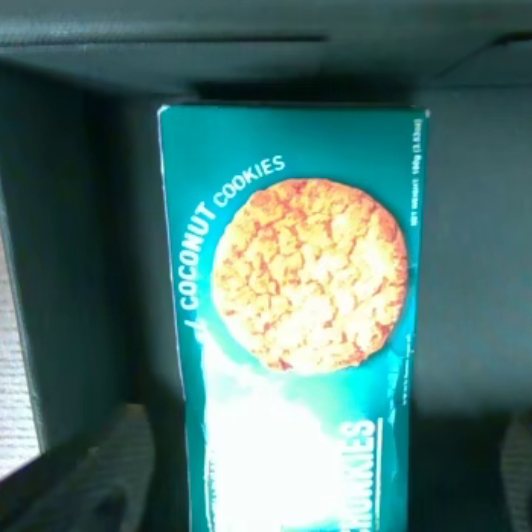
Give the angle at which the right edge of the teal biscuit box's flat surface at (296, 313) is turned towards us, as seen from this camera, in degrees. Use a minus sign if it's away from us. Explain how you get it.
Normal (right, down, forward): (-0.07, 0.26, -0.96)
Result: 0

